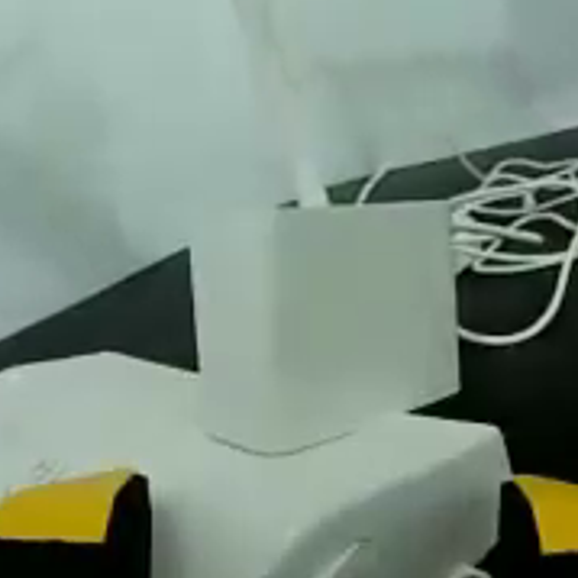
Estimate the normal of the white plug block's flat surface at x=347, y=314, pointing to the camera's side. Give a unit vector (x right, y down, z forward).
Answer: [0.61, 0.06, -0.79]
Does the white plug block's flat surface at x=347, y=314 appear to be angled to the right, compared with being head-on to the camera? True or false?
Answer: true
